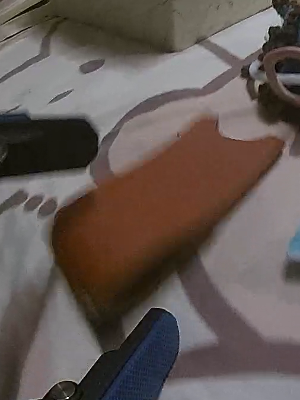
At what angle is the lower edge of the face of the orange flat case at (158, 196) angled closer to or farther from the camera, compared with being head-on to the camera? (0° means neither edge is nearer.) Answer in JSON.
{"direction": "closer", "degrees": 51}
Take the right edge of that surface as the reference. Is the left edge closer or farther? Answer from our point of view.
Farther
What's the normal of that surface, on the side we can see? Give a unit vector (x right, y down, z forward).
[-0.15, -0.76, -0.63]
